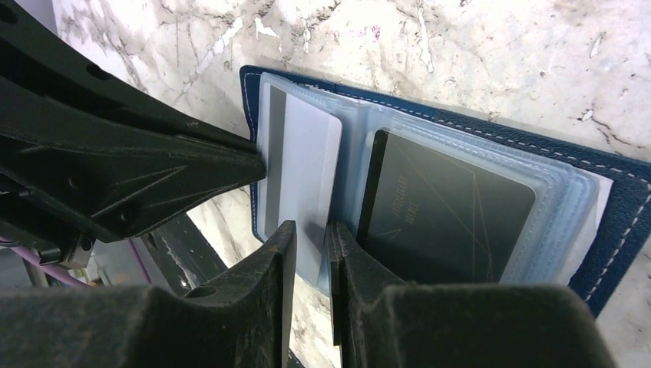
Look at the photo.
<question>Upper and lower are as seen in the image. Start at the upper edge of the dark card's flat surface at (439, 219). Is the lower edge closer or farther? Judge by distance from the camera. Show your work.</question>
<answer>Normal (right, down, forward): [-0.70, 0.23, -0.68]
Result: farther</answer>
